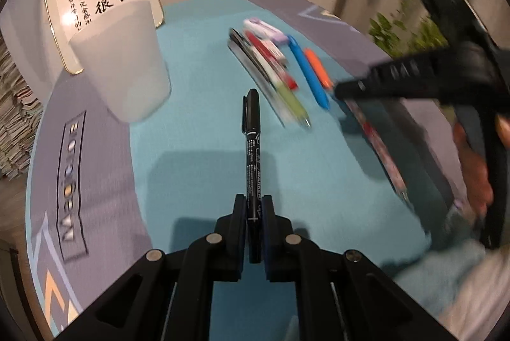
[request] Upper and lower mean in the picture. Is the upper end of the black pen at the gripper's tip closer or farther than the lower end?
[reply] farther
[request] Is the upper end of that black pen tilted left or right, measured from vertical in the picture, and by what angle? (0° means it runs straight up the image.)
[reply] 2 degrees left
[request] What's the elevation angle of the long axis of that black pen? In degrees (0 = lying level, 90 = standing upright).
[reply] 0 degrees
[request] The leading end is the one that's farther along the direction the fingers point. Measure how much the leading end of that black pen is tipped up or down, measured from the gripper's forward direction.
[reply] 45 degrees up
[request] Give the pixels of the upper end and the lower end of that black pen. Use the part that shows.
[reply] 250,88 and 256,263
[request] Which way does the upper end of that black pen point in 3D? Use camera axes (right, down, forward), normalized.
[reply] [-0.04, -0.91, 0.41]
